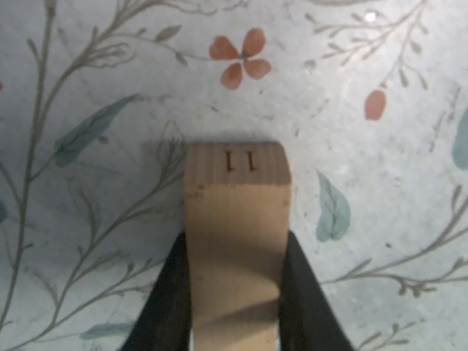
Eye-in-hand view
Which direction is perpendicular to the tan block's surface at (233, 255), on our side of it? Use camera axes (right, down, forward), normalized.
x=0.04, y=0.64, z=-0.77

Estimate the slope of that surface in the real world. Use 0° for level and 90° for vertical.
2 degrees

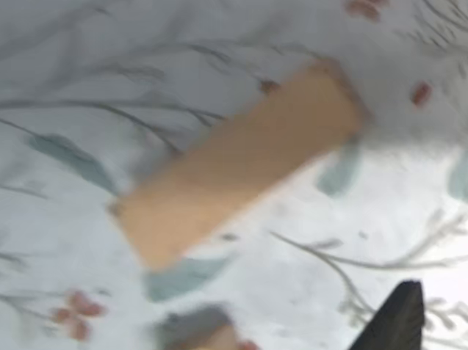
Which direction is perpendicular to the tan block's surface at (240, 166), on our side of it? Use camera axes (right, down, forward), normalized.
x=-0.44, y=0.24, z=-0.86

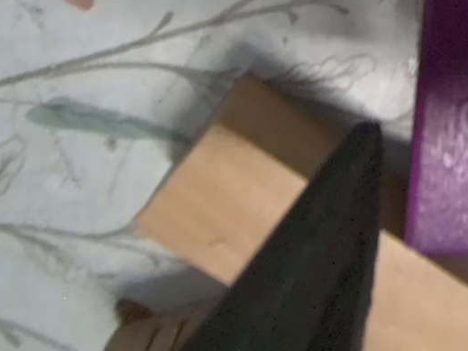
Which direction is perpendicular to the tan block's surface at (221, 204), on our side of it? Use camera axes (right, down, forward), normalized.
x=-0.34, y=0.63, z=-0.70

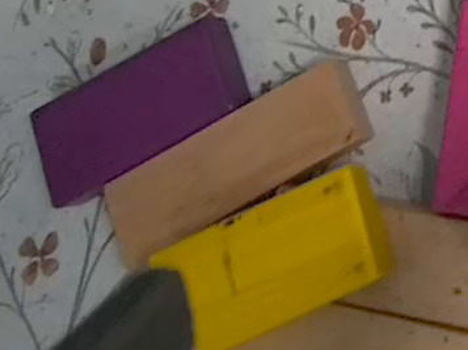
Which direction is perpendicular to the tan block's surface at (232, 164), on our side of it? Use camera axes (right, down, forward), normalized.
x=-0.46, y=0.04, z=-0.89

